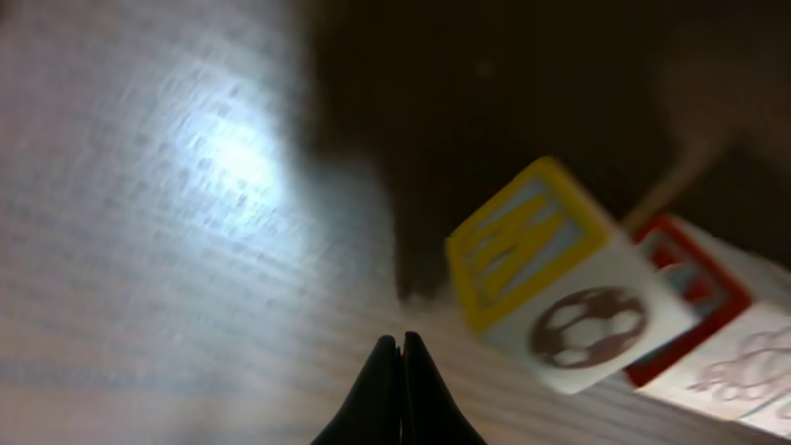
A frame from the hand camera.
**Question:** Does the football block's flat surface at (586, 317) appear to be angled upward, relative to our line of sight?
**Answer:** no

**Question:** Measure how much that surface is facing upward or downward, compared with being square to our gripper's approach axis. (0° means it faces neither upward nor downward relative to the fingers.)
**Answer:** 1 degree down

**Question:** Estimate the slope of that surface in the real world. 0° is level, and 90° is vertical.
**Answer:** 9 degrees

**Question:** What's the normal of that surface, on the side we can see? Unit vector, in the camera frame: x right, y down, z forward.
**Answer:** [-0.03, 0.43, -0.90]

